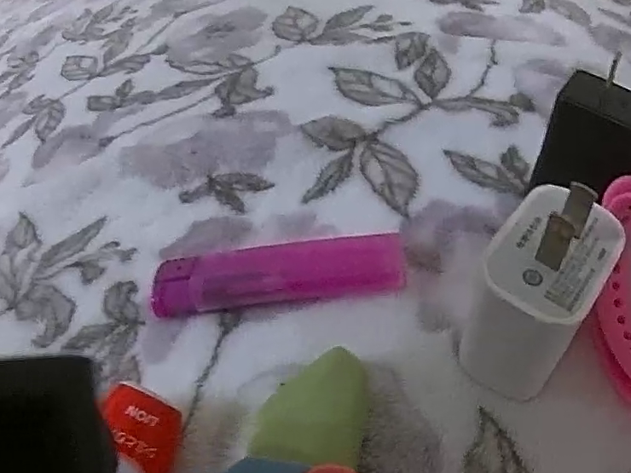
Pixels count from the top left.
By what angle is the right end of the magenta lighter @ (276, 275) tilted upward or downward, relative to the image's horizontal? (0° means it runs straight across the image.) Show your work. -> Ends: right (406, 263); left (148, 293)
Result: upward by 7°
